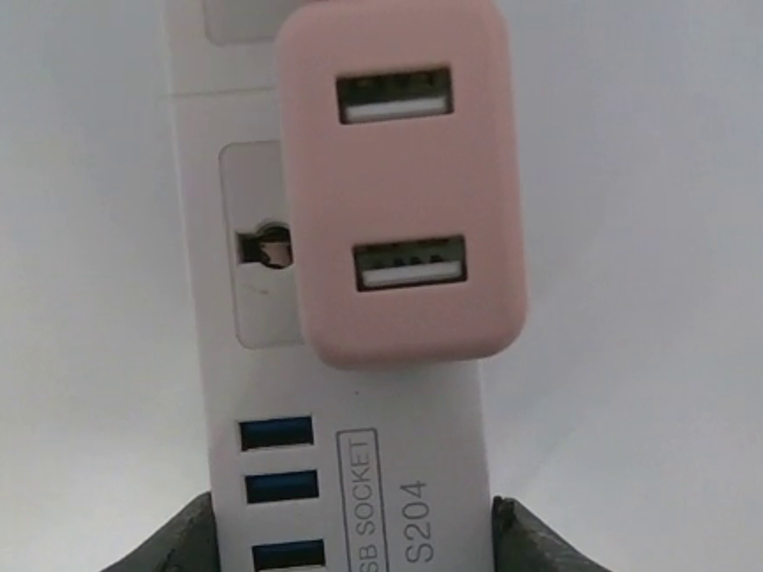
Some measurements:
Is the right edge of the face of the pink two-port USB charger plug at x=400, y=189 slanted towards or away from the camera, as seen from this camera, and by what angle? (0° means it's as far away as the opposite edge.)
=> Away from the camera by 5°.
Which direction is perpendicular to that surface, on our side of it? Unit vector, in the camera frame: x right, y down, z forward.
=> [0.06, -0.04, -1.00]
